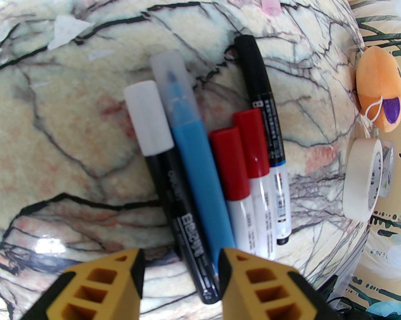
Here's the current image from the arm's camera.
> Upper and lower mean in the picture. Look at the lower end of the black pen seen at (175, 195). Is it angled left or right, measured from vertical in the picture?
Right.
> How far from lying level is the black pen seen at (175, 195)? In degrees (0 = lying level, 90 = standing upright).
2 degrees.
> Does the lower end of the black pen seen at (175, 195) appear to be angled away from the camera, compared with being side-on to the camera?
Yes.
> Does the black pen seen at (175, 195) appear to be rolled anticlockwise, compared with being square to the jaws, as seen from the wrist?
Yes.
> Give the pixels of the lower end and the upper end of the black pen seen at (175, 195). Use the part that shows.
(214, 302) and (138, 82)
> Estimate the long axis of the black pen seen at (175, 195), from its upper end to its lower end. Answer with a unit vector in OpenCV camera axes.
[0.28, 0.94, 0.22]
